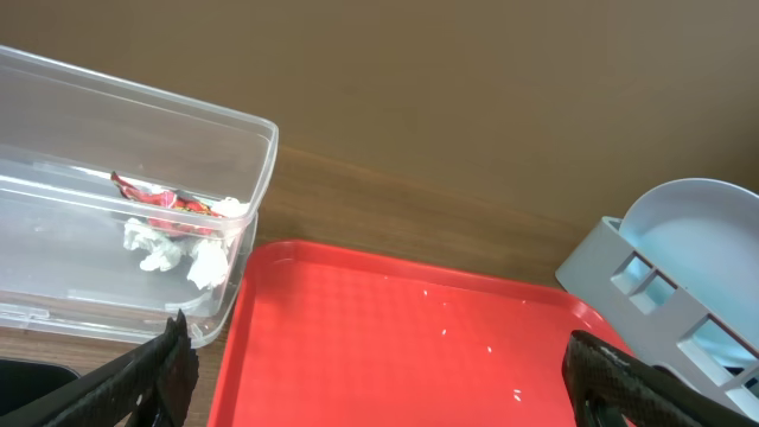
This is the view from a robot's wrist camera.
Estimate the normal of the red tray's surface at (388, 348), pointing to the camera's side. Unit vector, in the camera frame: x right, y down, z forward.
x=0.32, y=-0.82, z=-0.48
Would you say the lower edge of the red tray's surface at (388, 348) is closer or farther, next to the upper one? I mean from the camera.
Closer.
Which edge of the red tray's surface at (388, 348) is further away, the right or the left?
Right.
